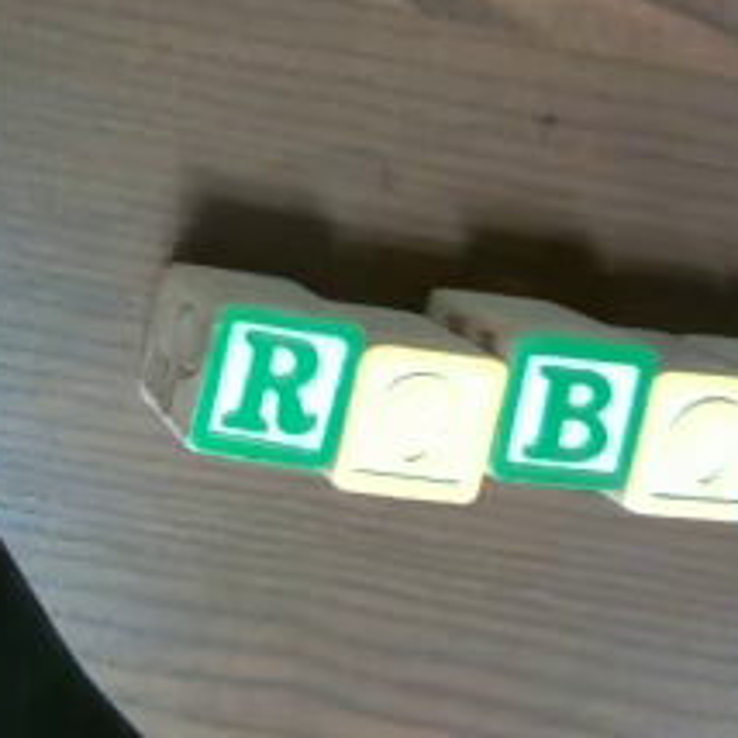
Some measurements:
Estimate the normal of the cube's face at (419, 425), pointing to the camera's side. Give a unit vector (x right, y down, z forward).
(0.48, 0.36, -0.80)
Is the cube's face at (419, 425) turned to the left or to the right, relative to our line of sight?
To the right
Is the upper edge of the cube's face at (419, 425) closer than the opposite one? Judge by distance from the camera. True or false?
True
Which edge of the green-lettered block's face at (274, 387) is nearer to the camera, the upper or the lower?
The upper edge
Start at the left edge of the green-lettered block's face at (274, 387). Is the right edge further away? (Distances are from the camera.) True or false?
True
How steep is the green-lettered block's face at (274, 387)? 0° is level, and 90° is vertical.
2°
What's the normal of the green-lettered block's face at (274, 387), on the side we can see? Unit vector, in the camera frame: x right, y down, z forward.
(0.45, 0.31, -0.84)
